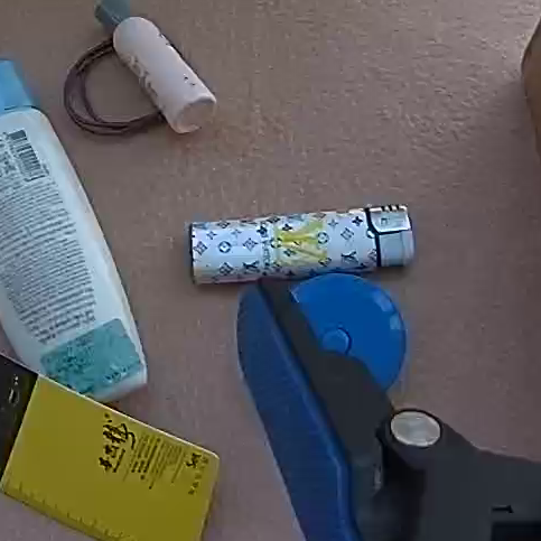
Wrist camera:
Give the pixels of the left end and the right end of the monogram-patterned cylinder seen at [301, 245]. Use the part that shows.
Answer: [190, 256] and [412, 231]
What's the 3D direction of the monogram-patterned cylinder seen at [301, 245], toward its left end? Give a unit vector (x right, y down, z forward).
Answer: (-1.00, 0.09, -0.04)
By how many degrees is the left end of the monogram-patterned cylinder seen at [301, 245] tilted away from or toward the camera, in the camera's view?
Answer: toward the camera by 5°
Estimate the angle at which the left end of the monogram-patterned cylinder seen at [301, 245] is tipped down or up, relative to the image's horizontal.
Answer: down by 6°
